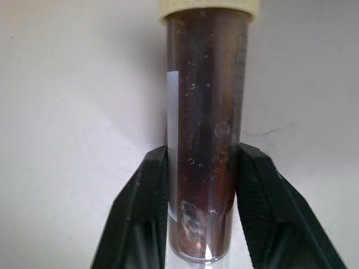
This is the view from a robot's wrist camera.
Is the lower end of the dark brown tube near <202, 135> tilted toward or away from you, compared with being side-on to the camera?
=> away
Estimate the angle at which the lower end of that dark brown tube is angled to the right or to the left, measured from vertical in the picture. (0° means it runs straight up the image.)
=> 2 deg left
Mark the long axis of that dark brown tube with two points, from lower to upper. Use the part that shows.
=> <198, 262> and <206, 8>
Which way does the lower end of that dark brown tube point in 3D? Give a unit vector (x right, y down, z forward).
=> x=0.00, y=0.96, z=0.29
